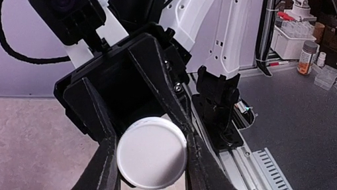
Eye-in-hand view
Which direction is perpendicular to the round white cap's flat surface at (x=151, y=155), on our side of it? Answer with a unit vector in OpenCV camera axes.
[0.05, 0.01, -1.00]
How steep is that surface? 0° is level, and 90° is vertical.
52°.
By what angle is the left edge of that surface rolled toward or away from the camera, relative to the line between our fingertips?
Away from the camera by 1°.
